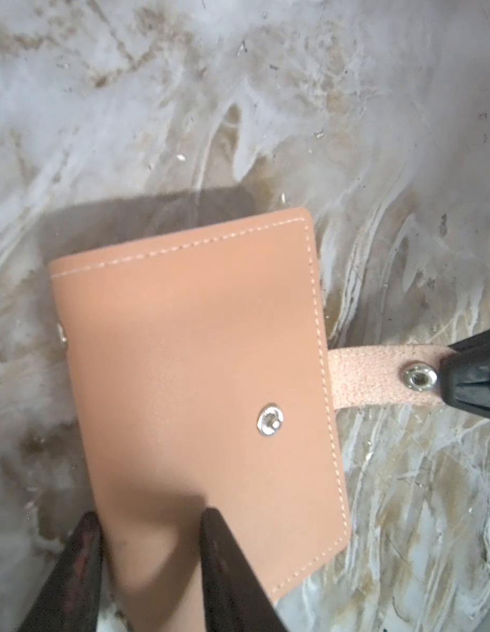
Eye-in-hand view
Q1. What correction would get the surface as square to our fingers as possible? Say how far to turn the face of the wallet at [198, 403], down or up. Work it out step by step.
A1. Normal (right, down, forward): x=0.63, y=0.01, z=-0.78
Fingers: x=-0.23, y=-0.42, z=0.88
Result: Turn it down by 24°.

